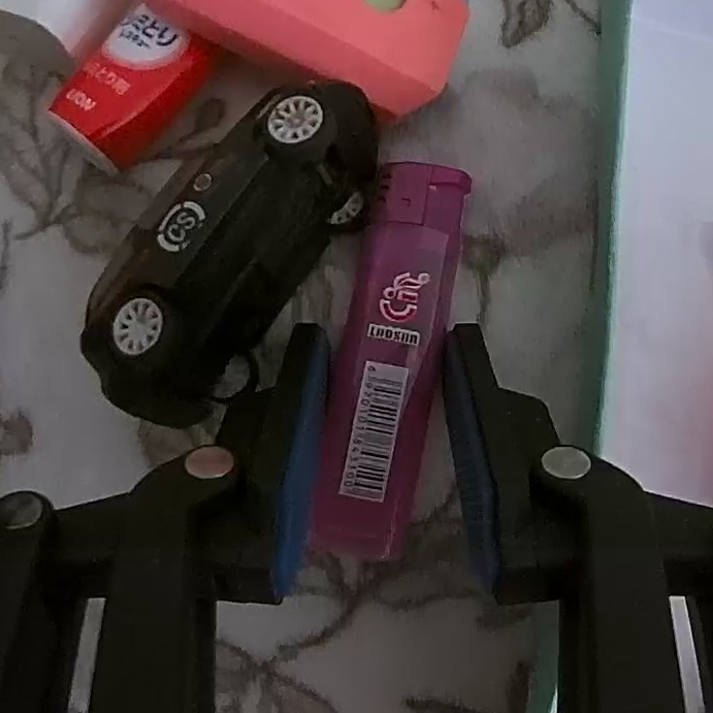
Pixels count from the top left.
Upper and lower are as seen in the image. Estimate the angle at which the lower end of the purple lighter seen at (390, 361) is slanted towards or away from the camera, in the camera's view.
towards the camera by 4 deg
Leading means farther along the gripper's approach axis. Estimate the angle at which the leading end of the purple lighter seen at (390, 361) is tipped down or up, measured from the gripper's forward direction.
up by 55 deg
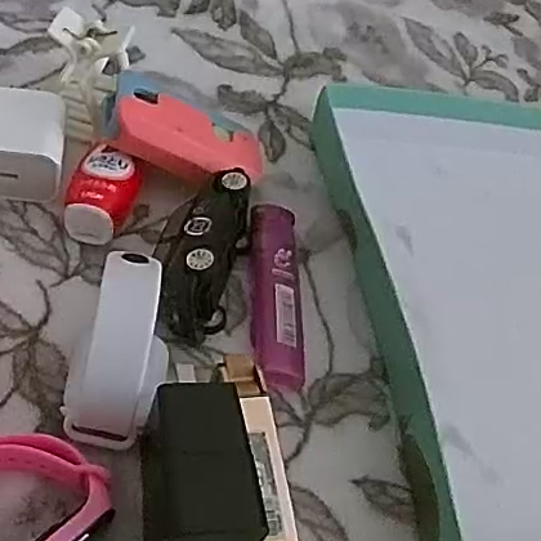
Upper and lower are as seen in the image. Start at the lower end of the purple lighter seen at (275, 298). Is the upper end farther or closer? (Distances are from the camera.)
farther
